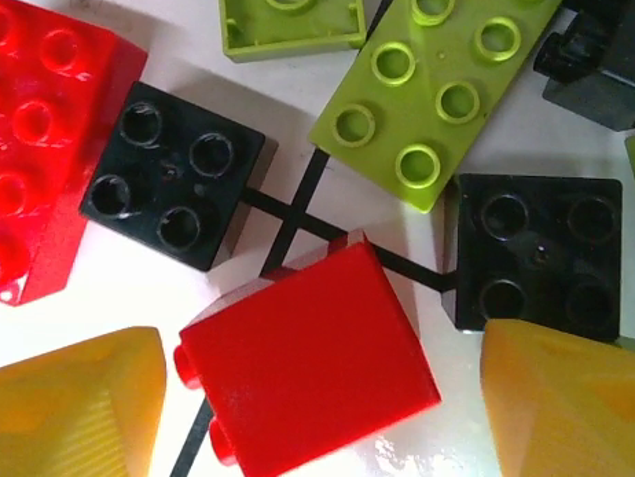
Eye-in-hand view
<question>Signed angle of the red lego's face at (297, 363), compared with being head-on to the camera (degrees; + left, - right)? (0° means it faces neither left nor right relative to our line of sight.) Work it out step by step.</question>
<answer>Normal (right, down, forward): [-0.08, 0.07, -0.99]
Result: 7</answer>
